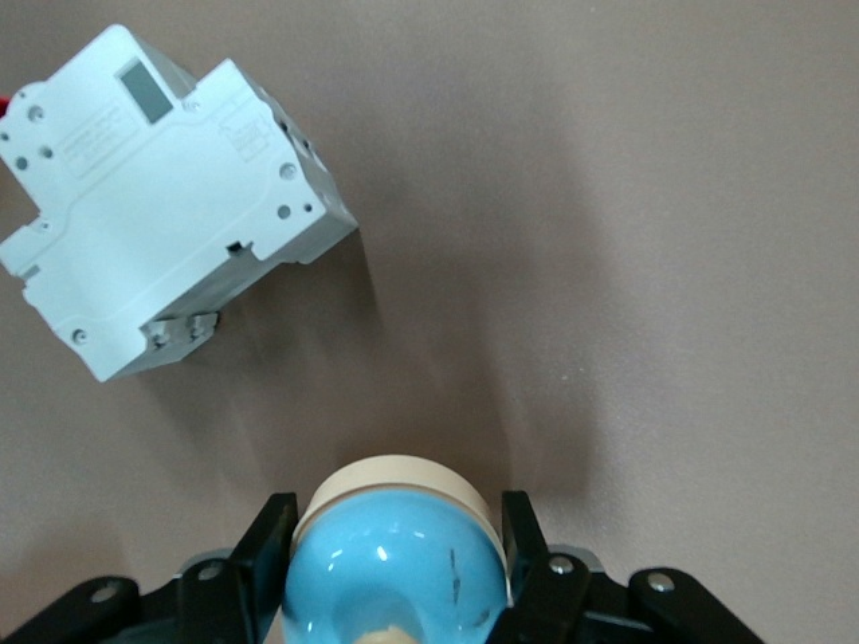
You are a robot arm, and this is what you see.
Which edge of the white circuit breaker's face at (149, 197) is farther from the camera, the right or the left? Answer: left
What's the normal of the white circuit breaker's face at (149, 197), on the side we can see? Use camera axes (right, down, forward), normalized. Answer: x=-0.08, y=0.08, z=-0.99
